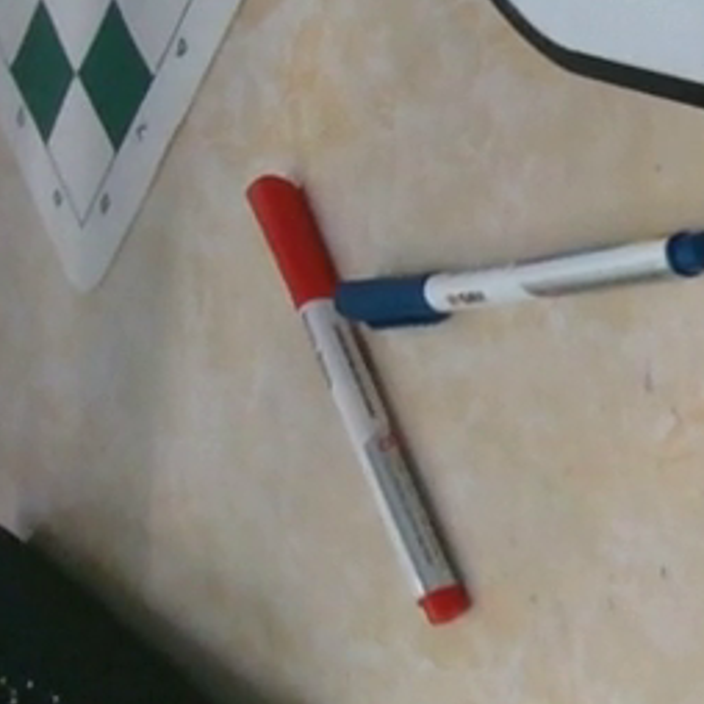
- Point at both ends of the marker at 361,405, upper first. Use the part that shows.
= 265,175 and 451,620
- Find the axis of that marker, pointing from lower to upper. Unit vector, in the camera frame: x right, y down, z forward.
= (-0.29, -0.85, 0.44)
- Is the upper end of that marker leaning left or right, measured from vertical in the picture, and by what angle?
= 23° left.
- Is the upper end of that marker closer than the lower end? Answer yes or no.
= No.
